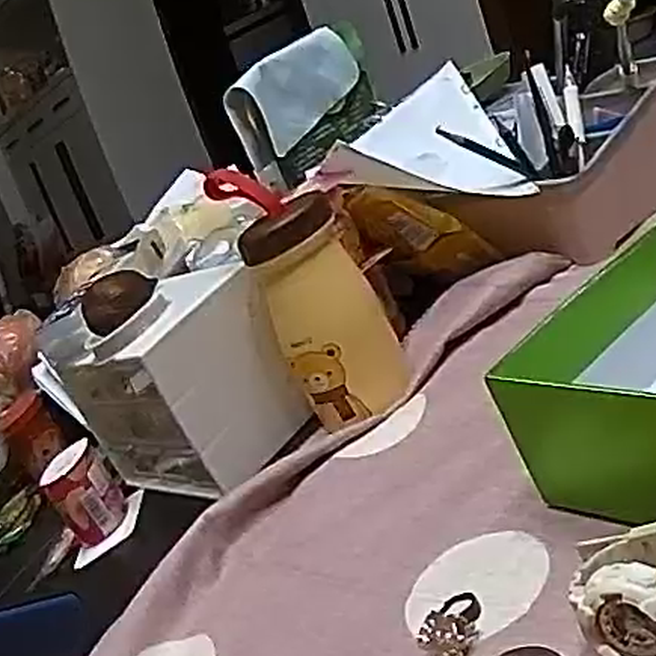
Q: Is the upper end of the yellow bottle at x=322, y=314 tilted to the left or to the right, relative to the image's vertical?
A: left
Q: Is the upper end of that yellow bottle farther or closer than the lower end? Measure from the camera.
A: closer
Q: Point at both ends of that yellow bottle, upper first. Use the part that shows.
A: x=279, y=207 and x=370, y=420
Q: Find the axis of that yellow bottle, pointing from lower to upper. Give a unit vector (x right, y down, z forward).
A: (-0.43, -0.87, -0.23)
